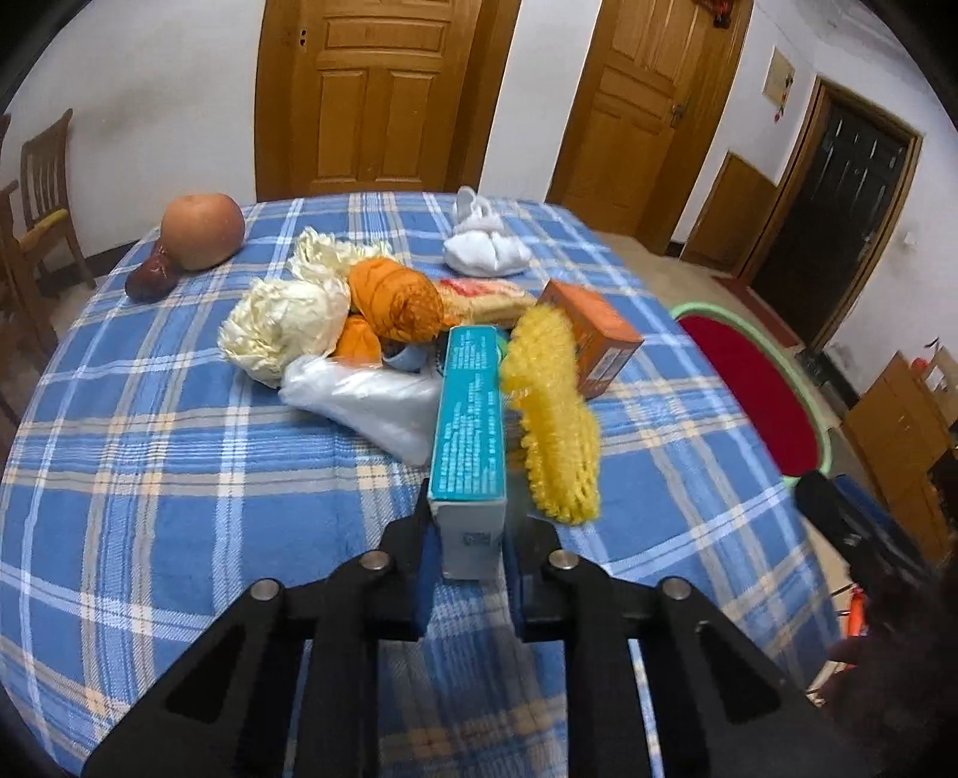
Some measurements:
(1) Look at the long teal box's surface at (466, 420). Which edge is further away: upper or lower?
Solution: Upper.
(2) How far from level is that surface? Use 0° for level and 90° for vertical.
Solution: 12°.
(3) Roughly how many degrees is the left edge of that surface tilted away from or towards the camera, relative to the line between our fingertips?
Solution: Away by 1°.
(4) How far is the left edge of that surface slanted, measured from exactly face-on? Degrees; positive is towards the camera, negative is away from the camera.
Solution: -2
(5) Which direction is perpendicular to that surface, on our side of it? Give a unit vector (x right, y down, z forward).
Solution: [0.00, -0.74, -0.68]
